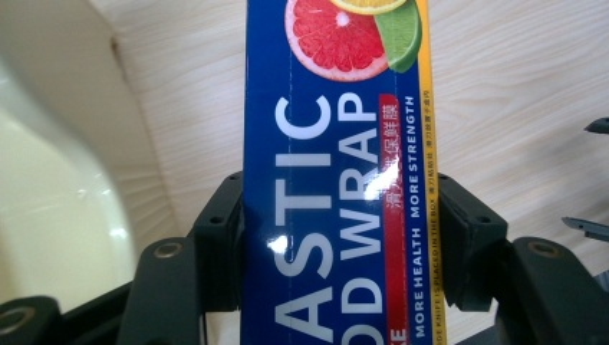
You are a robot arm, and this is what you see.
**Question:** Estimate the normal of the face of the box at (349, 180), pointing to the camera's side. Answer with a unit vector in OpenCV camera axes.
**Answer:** (0.02, -0.13, -0.99)

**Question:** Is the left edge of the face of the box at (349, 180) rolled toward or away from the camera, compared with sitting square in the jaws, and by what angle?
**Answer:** 1 degree toward the camera

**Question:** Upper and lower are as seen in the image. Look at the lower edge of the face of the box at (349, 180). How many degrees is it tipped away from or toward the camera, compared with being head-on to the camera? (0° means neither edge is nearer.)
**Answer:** 6 degrees toward the camera

